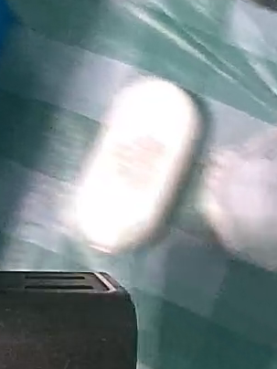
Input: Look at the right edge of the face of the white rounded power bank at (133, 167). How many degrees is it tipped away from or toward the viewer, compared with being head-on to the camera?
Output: 2° away
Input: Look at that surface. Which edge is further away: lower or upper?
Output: upper
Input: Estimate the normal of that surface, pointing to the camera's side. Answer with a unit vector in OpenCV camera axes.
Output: (0.05, -0.15, -0.99)
